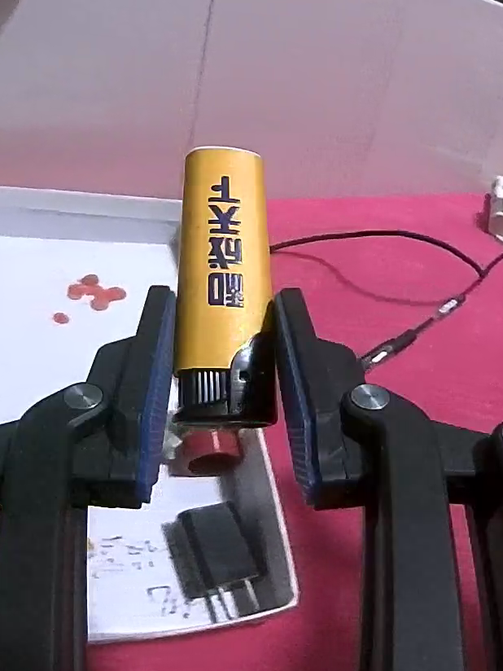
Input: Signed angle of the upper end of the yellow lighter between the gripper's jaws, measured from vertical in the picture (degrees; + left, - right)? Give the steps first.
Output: Ends: upper (220,147); lower (227,427)
Result: 1
